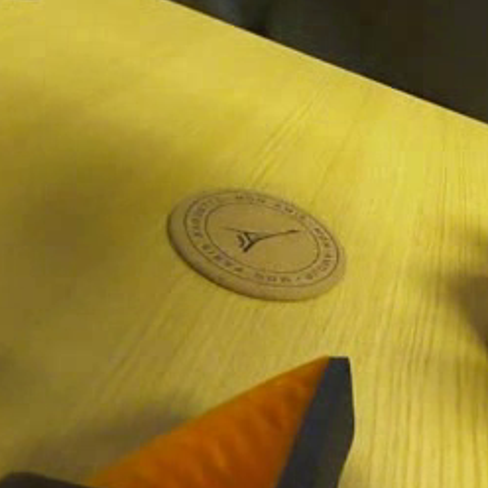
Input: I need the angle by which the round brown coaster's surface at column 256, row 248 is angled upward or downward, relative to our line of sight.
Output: up by 52 degrees
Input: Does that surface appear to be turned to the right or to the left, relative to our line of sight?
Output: right
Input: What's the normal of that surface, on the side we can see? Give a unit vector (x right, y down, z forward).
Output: [0.25, -0.77, -0.59]
